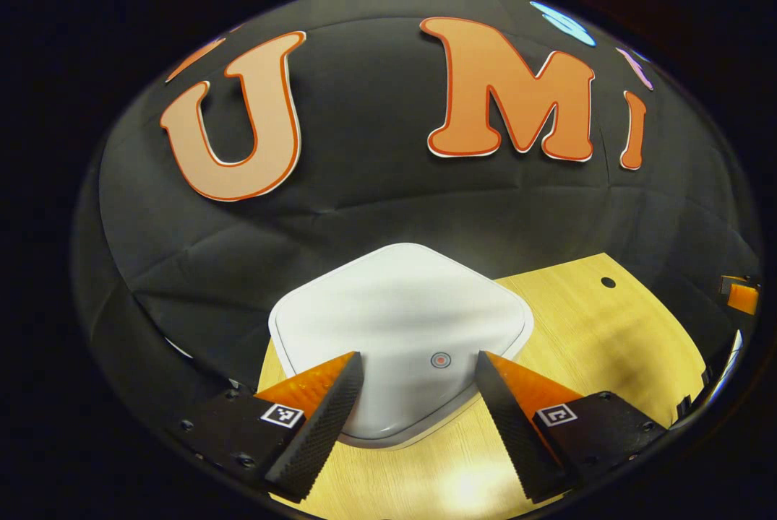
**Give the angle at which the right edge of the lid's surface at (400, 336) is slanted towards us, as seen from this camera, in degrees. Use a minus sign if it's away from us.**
9

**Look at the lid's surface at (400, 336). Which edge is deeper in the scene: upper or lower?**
The upper edge.

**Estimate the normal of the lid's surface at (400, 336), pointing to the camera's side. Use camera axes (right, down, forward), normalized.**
[-0.15, -0.80, -0.59]

